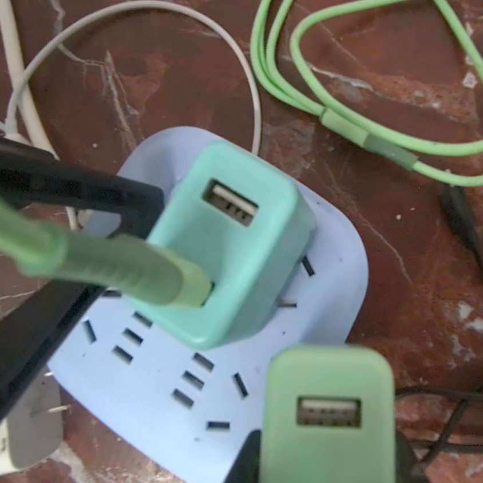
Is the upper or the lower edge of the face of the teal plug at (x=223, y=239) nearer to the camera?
lower
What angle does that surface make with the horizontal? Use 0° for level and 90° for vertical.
3 degrees
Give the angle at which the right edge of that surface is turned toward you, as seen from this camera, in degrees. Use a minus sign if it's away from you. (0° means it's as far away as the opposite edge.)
19
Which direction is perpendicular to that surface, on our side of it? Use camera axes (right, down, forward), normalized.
x=-0.28, y=-0.15, z=-0.95
